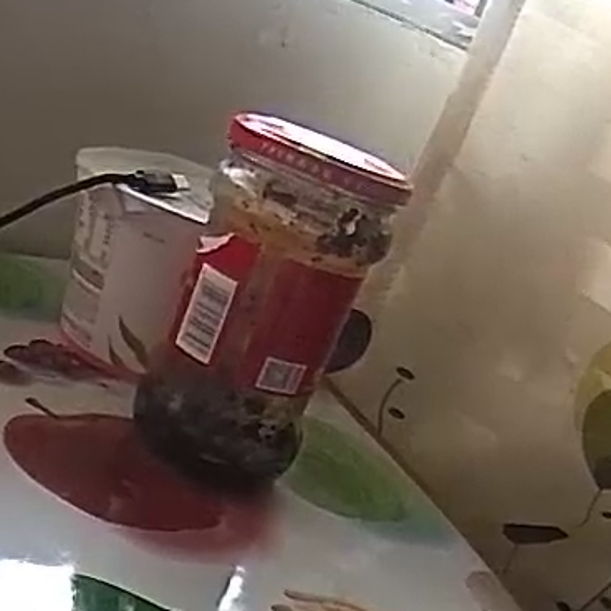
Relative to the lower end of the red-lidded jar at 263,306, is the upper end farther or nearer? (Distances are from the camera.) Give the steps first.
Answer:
Ends: upper 327,135; lower 197,479
Axis, lower to upper (right, down, forward): (0.37, -0.90, -0.25)
Result: nearer
